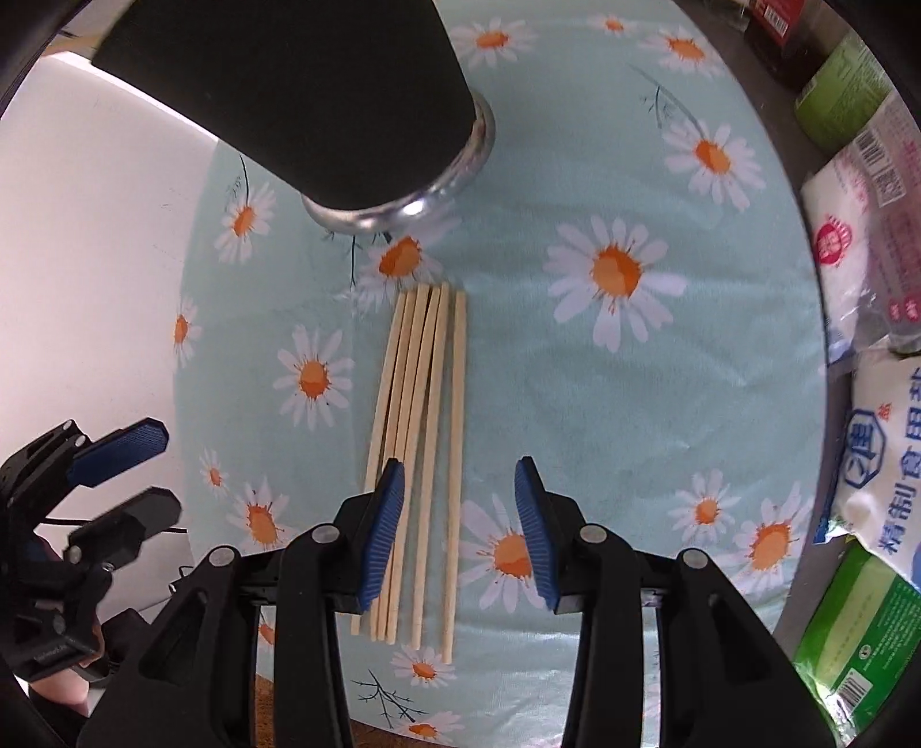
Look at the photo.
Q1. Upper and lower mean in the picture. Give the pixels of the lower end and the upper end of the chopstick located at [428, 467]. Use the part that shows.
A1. [416, 649] and [445, 283]

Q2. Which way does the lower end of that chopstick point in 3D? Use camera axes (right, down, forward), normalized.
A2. (-0.09, 1.00, 0.00)

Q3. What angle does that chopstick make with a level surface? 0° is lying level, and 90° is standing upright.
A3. 0 degrees

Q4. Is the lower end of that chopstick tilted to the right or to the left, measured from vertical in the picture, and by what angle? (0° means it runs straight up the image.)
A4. to the left by 5 degrees

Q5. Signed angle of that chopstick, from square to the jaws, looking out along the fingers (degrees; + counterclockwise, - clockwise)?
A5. -5

